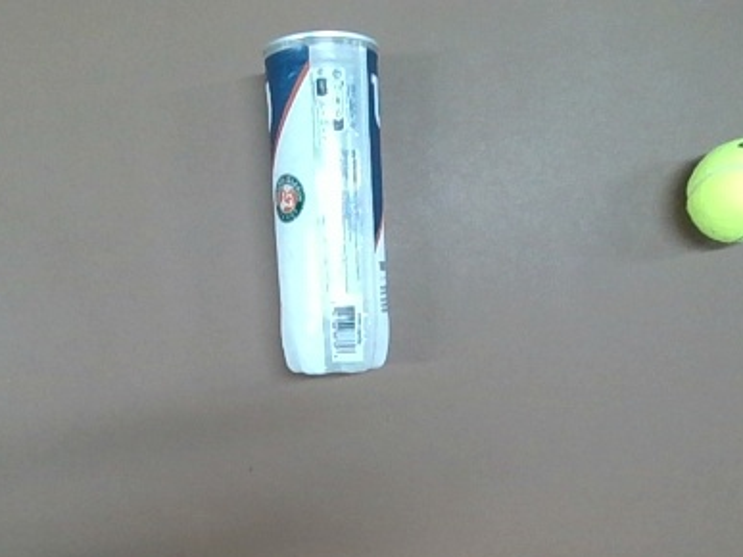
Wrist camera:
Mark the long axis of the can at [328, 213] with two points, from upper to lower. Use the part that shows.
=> [320, 32] and [336, 372]
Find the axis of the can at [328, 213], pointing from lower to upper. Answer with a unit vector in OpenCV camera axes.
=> [-0.04, -1.00, 0.00]
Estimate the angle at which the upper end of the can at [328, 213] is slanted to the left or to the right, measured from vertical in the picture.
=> 3 deg left
